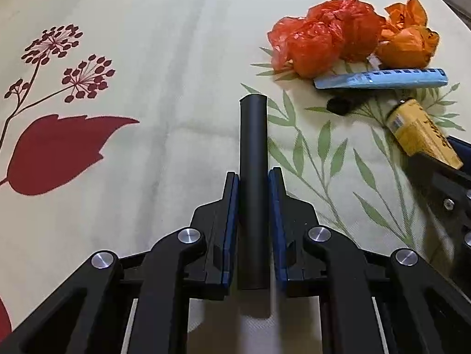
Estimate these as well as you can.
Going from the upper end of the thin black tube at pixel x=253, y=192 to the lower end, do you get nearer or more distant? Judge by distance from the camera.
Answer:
Nearer
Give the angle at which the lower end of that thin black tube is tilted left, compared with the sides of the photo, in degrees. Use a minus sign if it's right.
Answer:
0
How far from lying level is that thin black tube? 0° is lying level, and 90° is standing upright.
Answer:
1°
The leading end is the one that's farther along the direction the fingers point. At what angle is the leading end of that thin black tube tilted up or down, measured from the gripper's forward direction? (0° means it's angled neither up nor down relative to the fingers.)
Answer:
Up by 37°
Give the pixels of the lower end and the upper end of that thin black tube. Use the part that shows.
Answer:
x=253, y=289 and x=253, y=94
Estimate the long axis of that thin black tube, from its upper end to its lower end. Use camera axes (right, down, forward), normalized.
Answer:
x=-0.03, y=0.91, z=-0.41
